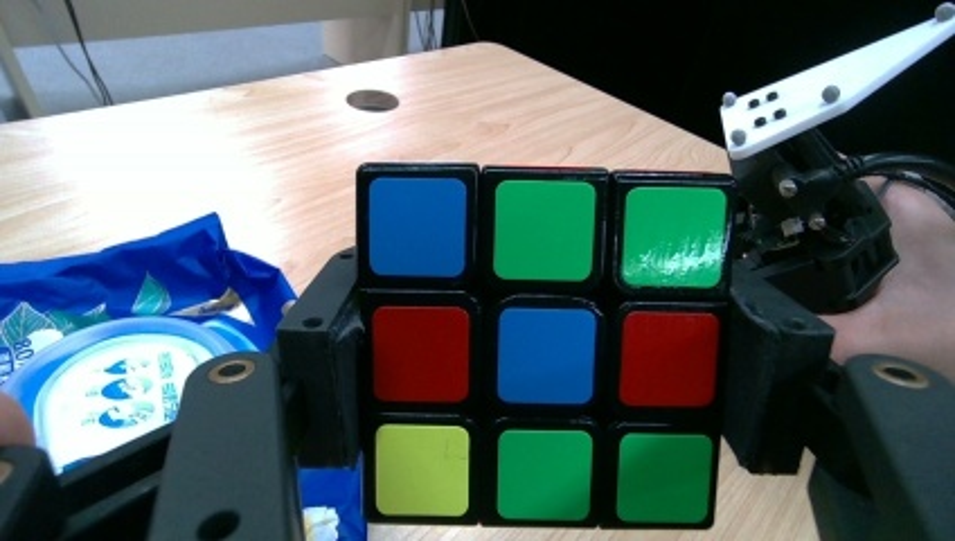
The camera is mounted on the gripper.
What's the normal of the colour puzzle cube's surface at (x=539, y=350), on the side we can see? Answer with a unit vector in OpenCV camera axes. x=-0.05, y=0.04, z=-1.00
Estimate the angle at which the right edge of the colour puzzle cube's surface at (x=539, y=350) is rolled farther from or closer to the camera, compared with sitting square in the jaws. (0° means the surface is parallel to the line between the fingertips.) 3 degrees closer to the camera
